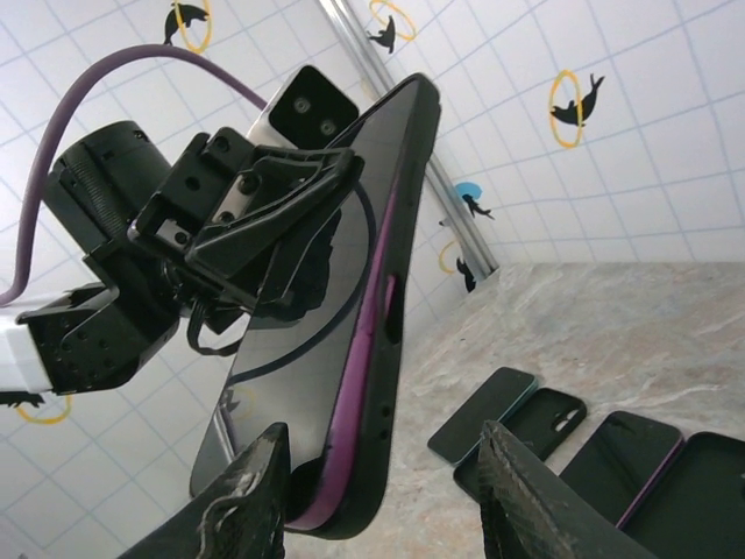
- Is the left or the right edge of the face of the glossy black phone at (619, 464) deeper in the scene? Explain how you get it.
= Normal (right, down, forward): (-0.55, -0.80, -0.26)
Result: left
